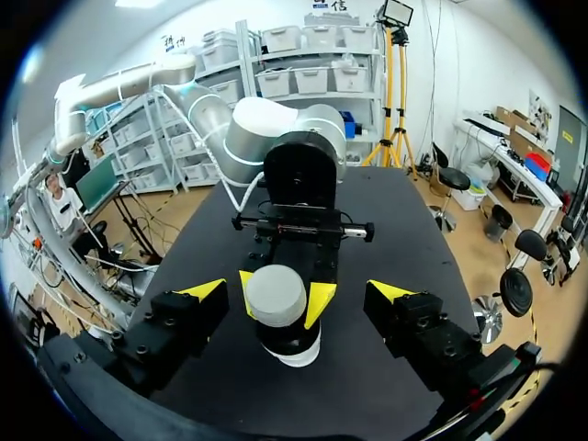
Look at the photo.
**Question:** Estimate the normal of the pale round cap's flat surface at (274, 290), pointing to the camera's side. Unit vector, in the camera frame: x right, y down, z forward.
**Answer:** (-0.07, -0.72, -0.69)

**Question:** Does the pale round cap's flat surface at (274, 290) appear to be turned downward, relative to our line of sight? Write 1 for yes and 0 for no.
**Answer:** 0

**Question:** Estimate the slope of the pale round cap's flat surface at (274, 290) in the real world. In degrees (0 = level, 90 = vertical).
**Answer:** 3 deg

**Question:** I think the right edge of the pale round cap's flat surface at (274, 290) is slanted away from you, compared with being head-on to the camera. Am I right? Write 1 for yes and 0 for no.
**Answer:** 0

